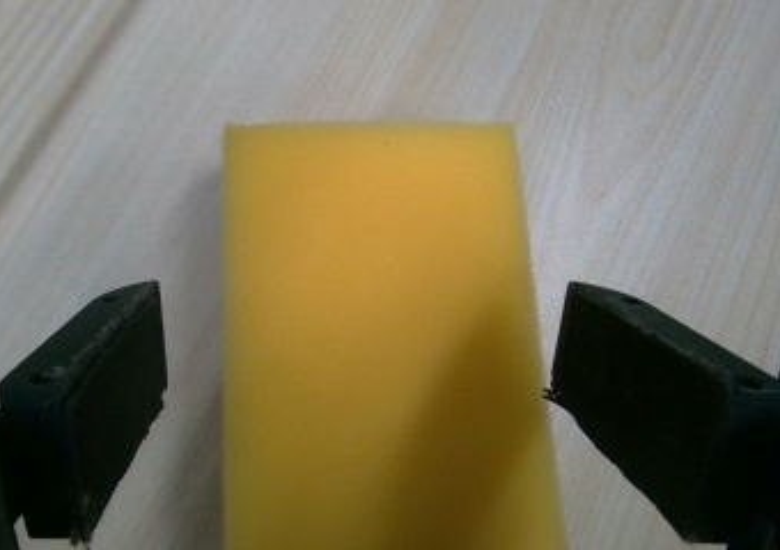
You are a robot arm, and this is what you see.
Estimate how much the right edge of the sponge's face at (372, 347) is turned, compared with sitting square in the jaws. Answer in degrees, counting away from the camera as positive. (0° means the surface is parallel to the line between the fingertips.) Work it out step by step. Normal (right, down, forward): [0.20, -0.19, -0.96]
Line between the fingertips: [0.99, 0.00, 0.15]
Result: 3
